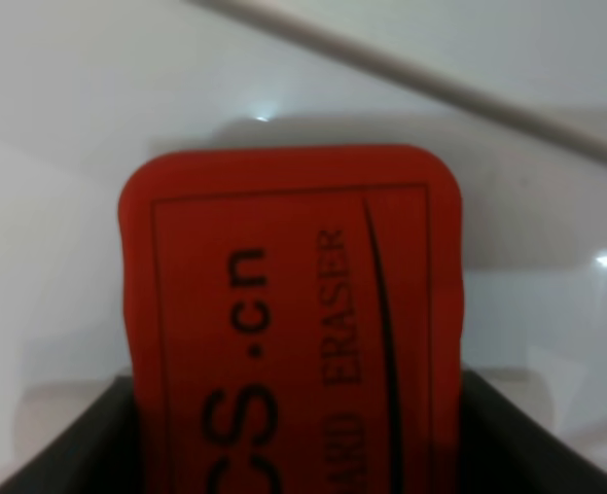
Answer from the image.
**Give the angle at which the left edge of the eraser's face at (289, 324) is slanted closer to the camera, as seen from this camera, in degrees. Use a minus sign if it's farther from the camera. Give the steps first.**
Normal (right, down, forward): x=0.07, y=0.10, z=-0.99
Result: 2

